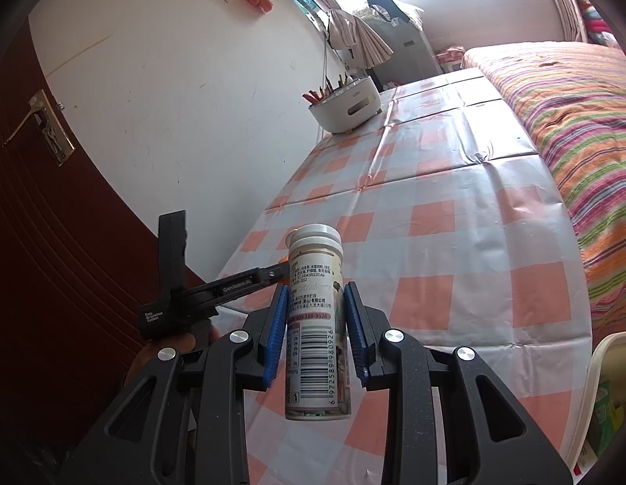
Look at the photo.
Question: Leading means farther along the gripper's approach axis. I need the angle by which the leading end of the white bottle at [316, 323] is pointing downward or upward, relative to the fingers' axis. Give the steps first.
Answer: Ends: upper [316, 223]; lower [317, 420]
Axis, lower to upper (right, down, forward): (0.01, -0.81, 0.59)
Fingers: (0.01, -0.29, 0.96)
Result: 37 degrees upward

